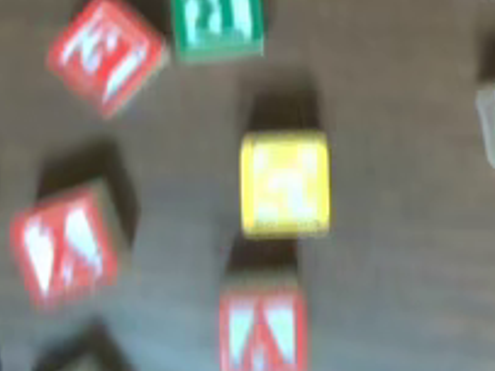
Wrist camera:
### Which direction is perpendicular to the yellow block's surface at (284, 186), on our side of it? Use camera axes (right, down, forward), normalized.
[-0.03, 0.16, -0.99]

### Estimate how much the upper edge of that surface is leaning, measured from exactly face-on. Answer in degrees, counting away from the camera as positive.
-9

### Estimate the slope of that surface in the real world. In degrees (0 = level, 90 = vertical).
2 degrees.

